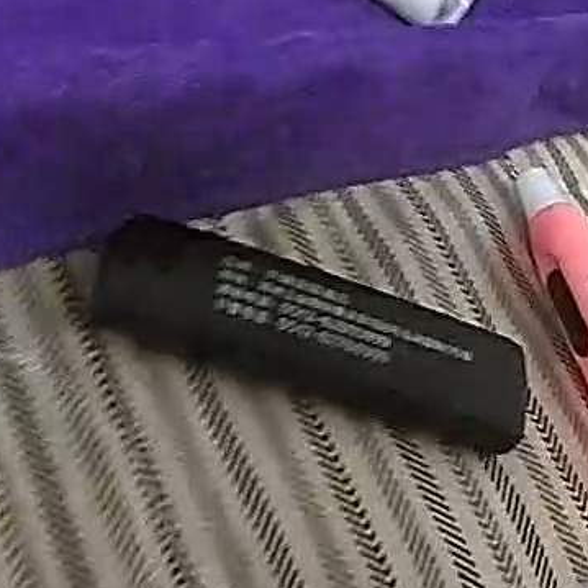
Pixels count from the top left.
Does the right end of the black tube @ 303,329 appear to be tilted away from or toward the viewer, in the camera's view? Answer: Away
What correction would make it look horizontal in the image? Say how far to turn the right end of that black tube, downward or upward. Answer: Turn it 18 degrees up
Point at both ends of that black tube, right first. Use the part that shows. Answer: 531,408 and 71,256
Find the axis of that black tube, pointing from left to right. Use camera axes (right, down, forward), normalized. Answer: (0.93, 0.29, 0.22)
